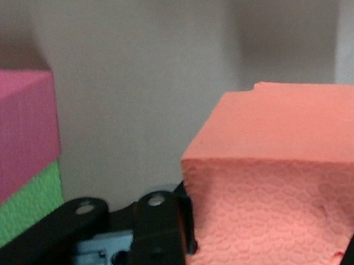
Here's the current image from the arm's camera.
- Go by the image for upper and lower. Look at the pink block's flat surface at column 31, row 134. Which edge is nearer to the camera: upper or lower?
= The upper edge
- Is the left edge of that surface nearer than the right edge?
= Yes
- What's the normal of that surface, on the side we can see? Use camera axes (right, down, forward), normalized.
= (0.95, 0.07, -0.30)
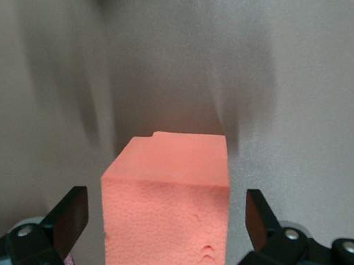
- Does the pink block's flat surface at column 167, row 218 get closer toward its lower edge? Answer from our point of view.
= No
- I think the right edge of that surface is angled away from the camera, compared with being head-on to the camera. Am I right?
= No
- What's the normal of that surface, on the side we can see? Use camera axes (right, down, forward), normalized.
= (-0.11, 0.34, -0.93)
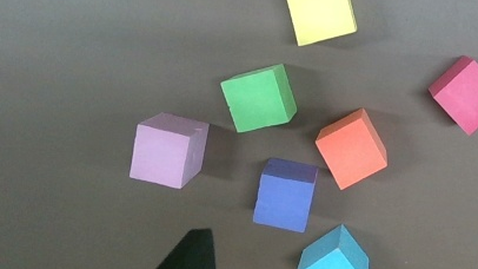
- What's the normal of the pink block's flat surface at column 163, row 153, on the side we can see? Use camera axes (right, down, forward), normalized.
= (-0.27, 0.24, -0.93)
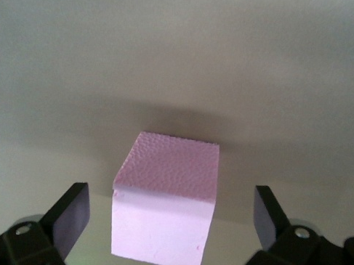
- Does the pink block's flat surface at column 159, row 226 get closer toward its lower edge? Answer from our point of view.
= No
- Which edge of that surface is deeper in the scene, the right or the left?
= The left edge
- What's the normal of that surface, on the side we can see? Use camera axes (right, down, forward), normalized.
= (-0.17, 0.51, -0.84)
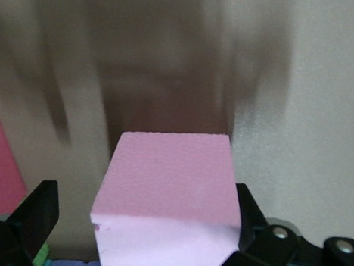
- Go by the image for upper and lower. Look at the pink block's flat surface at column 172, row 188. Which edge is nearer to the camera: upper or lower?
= The lower edge
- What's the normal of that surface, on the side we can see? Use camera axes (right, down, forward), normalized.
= (0.01, -0.81, -0.58)
